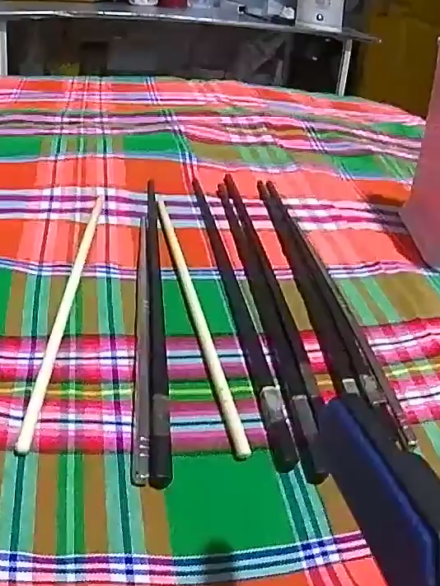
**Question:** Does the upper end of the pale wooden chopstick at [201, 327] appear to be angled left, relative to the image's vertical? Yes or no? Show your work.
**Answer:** Ends: upper [156, 196]; lower [243, 459]
Result: Yes.

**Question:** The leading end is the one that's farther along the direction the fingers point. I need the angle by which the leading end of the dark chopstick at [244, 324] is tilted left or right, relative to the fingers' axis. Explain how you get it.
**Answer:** Ends: upper [193, 179]; lower [288, 470]
Axis, lower to upper (right, down, forward): x=-0.19, y=-0.62, z=0.76
Fingers: x=-0.19, y=-0.33, z=0.92
Result: 2 degrees left.

